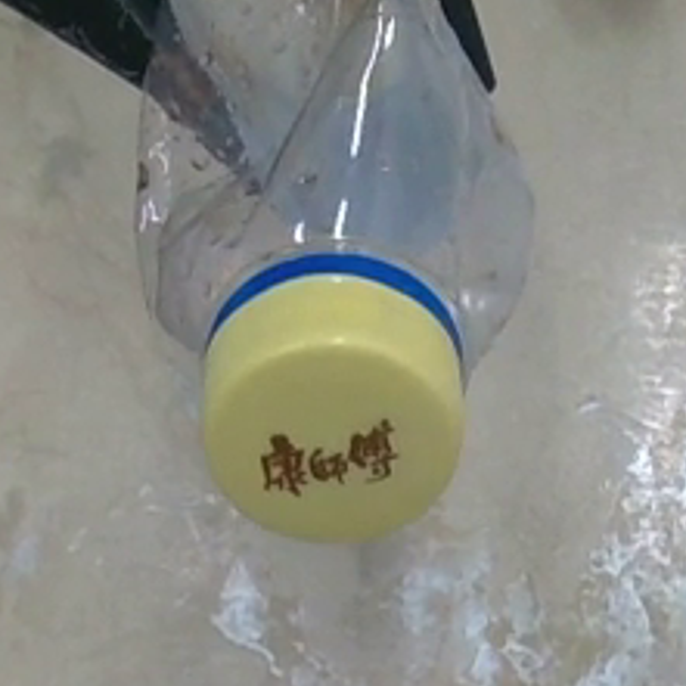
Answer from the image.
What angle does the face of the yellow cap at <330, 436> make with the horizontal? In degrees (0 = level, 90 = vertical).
55°

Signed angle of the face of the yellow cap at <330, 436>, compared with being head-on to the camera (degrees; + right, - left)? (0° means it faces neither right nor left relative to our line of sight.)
-3

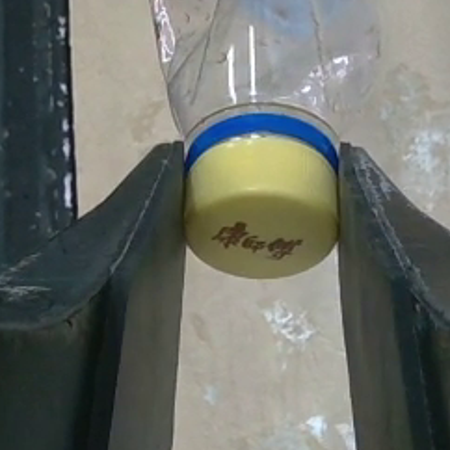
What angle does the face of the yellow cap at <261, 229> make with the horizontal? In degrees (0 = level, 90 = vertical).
52°

